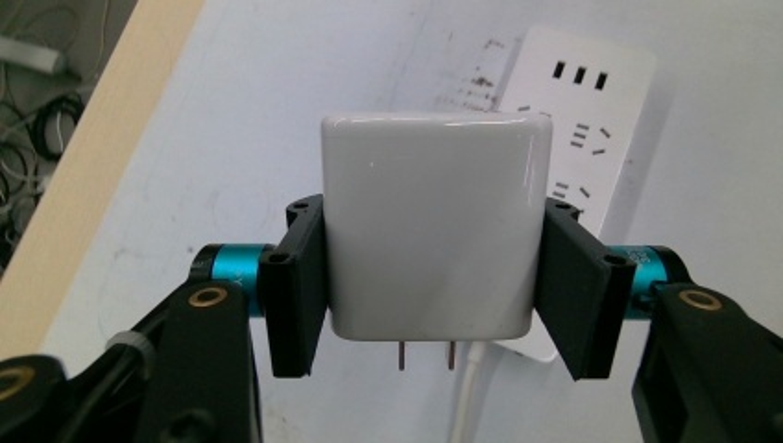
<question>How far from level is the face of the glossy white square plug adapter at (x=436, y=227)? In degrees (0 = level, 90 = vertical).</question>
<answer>26°</answer>
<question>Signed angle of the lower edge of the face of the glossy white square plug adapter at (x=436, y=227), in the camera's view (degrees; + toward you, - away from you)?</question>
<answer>-16</answer>
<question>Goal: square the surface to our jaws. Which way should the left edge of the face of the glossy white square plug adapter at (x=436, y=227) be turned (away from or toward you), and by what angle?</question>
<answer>0°</answer>
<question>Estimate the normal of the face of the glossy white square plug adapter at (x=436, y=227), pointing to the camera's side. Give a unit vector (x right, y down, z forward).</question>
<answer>x=-0.01, y=0.26, z=-0.97</answer>
